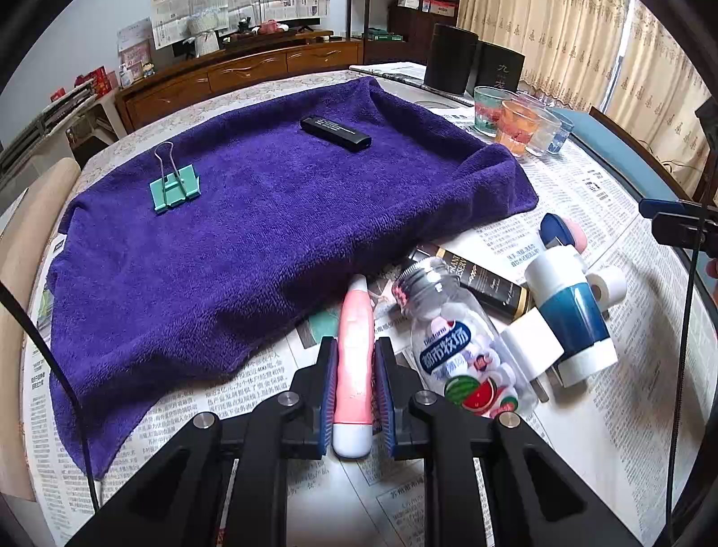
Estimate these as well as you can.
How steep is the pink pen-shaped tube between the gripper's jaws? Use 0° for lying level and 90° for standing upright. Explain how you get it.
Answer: Ends: upper (359, 275); lower (351, 460)
Axis, lower to upper (right, down, forward): x=0.04, y=-0.85, z=0.52
Up: x=0.05, y=-0.56, z=-0.83
Result: 3°
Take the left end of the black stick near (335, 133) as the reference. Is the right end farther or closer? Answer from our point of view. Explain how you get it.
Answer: Ends: right (369, 147); left (301, 120)
Axis, left to right (right, down, forward): x=0.75, y=0.56, z=-0.35
Result: Closer
